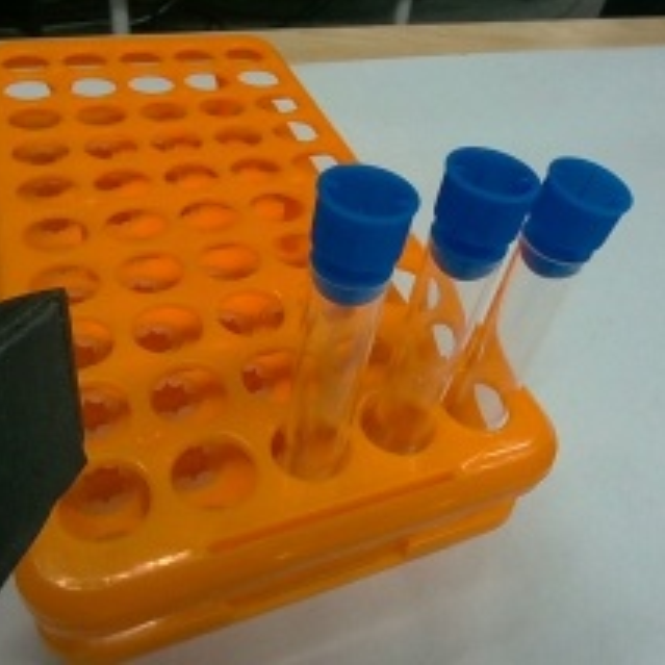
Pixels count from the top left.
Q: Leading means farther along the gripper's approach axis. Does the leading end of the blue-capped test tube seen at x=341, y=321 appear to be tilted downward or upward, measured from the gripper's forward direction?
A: down
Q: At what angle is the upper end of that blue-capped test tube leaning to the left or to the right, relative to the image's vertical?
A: 12 deg right
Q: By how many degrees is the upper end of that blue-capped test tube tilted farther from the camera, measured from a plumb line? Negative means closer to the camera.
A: -2
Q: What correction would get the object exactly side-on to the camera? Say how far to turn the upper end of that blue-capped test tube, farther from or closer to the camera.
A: turn it 50 deg farther from the camera
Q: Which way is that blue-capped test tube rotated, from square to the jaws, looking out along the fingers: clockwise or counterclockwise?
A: CW
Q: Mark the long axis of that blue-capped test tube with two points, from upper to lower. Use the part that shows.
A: x=374, y=166 and x=307, y=479
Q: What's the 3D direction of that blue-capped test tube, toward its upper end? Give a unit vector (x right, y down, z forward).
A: (0.13, -0.66, -0.74)
